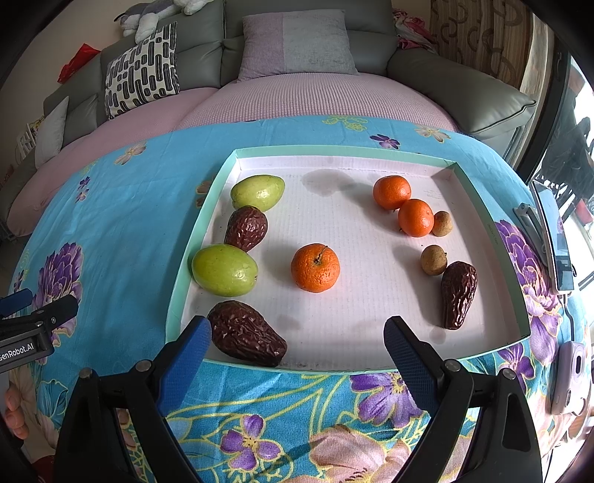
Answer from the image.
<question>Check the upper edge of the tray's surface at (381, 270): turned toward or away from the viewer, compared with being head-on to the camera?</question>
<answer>Away from the viewer</answer>
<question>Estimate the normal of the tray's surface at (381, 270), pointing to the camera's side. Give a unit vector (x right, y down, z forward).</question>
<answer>(-0.04, -0.59, -0.81)</answer>
